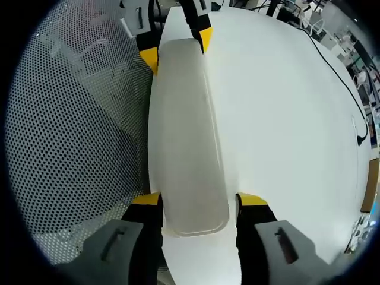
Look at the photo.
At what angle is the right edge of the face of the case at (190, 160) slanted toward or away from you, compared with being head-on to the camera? 3 deg toward
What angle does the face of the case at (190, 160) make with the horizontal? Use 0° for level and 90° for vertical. 1 deg
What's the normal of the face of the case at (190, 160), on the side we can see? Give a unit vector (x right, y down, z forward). [-0.06, -0.18, -0.98]
